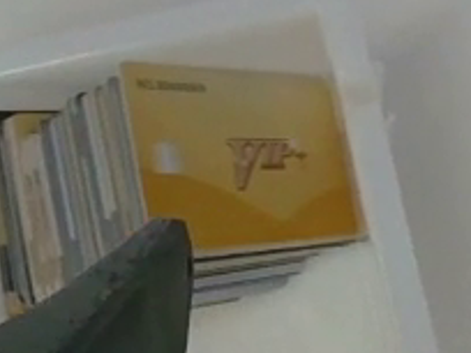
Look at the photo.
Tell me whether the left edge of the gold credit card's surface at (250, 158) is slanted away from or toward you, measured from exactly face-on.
toward
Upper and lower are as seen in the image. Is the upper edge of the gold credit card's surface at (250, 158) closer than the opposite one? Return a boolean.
false
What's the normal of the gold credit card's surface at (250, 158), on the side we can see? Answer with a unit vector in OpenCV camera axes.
(0.63, -0.17, -0.76)
